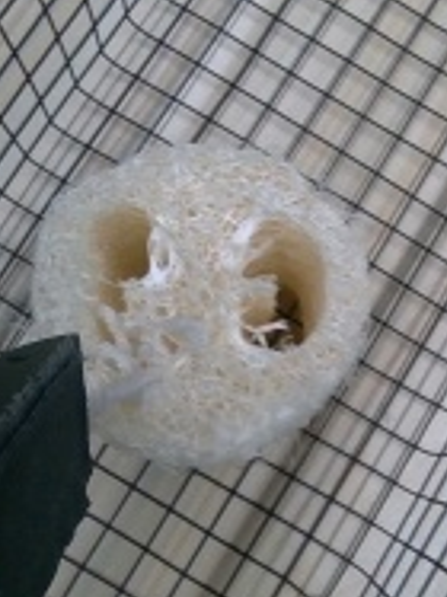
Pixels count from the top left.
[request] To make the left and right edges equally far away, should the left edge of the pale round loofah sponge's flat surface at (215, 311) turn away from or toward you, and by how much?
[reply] Turn it away from me by 4 degrees.
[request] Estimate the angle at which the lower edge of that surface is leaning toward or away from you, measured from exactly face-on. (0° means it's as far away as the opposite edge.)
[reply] Toward me by 18 degrees.
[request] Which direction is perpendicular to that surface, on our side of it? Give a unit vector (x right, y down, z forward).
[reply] x=0.08, y=-0.33, z=-0.94
